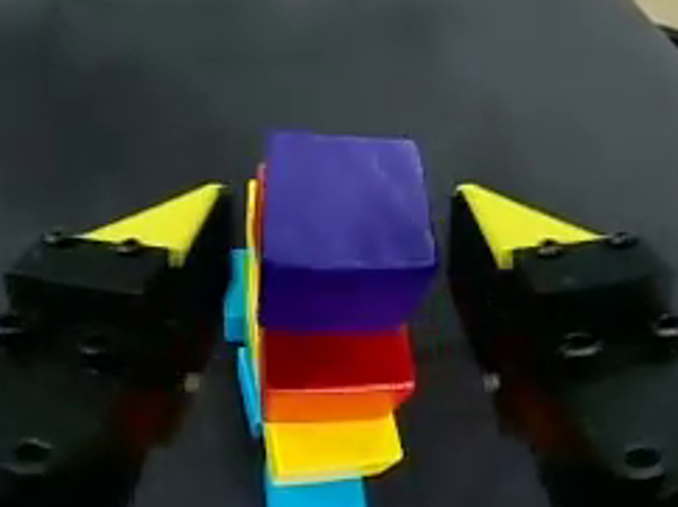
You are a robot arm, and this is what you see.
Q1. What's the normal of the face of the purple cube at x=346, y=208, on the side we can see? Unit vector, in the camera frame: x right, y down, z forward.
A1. [0.08, -0.50, -0.86]

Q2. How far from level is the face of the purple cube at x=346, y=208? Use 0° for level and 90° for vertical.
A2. 3 degrees.

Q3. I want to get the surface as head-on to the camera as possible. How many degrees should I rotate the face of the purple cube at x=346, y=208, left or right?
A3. Turn it left by 6 degrees.

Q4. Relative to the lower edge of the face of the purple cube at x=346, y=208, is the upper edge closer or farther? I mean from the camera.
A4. Farther.

